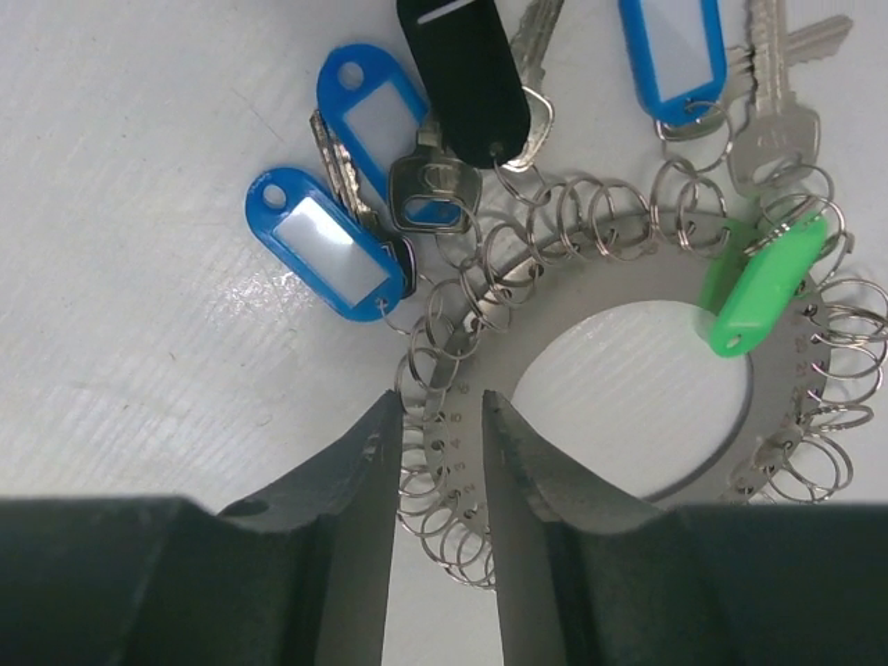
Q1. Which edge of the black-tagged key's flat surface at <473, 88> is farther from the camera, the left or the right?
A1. The right edge

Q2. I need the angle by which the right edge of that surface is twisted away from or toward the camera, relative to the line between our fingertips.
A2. Away from the camera by 8 degrees

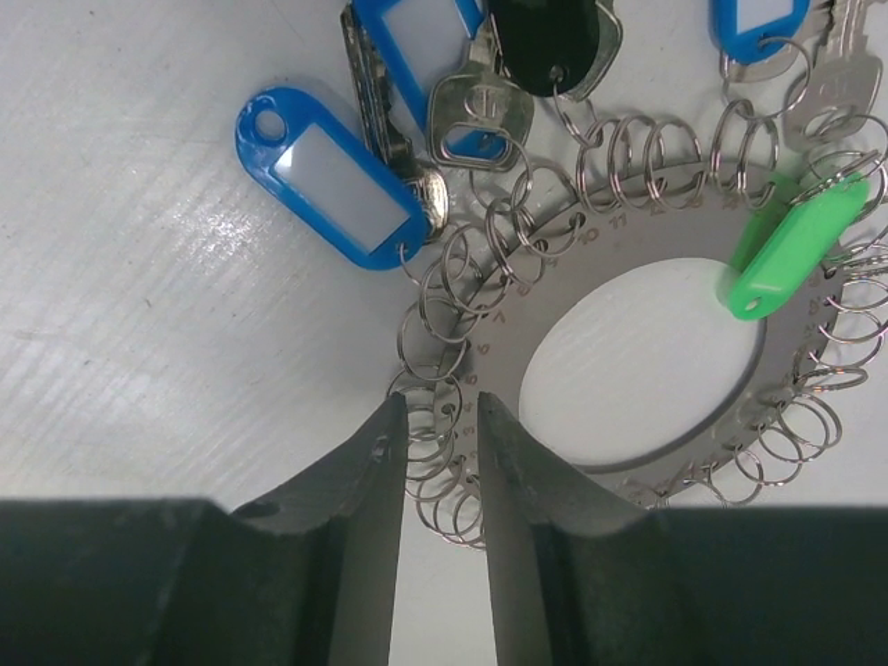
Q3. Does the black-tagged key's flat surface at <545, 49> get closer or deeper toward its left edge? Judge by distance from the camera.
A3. Closer

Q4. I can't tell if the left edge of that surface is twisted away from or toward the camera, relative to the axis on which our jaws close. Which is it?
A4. Toward the camera

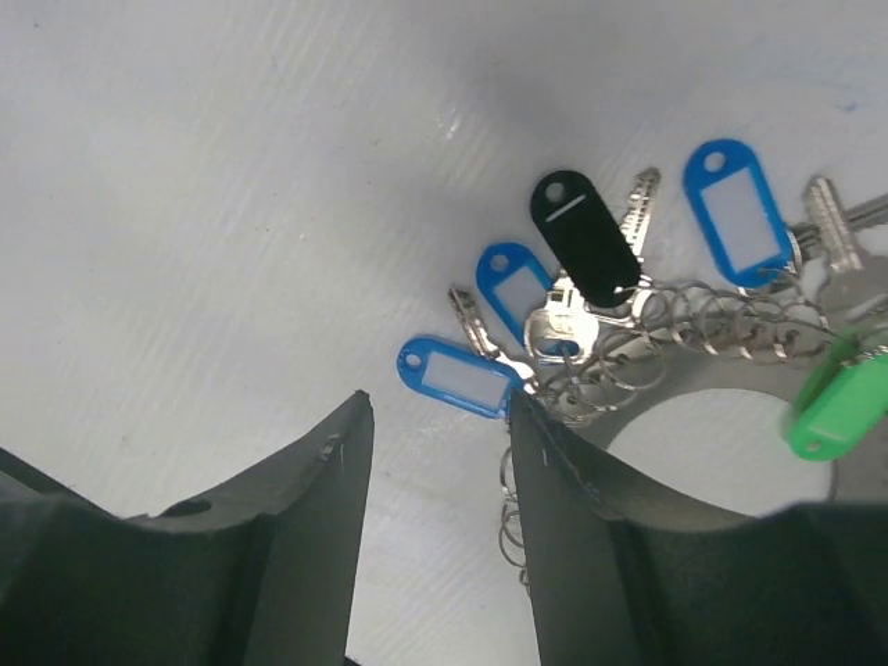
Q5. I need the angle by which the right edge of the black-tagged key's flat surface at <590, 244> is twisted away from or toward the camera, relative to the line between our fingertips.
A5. Toward the camera by 6 degrees

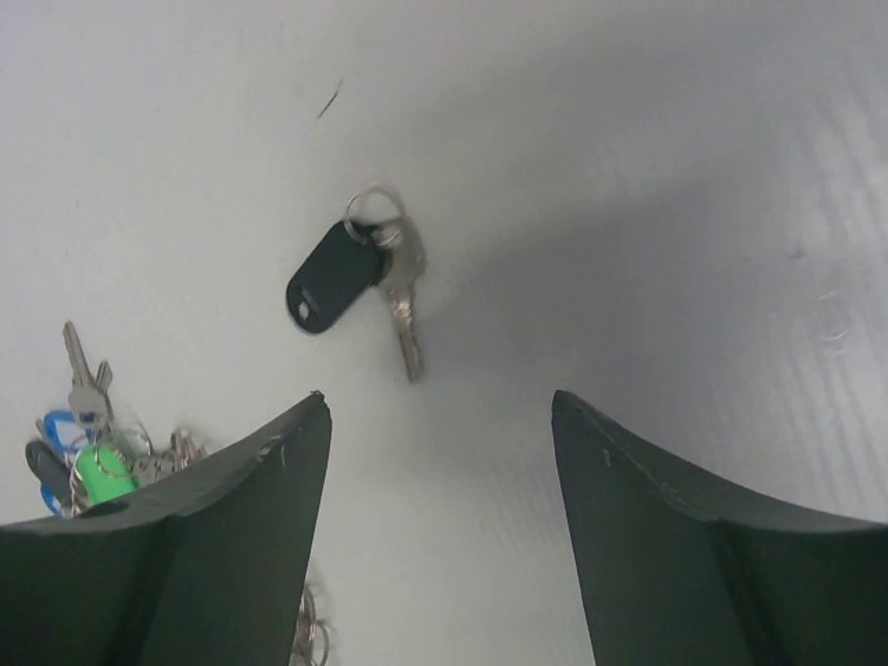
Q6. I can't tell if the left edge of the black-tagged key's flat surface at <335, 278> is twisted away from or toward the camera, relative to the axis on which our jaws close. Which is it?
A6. Away from the camera

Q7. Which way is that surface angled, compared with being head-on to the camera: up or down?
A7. Down

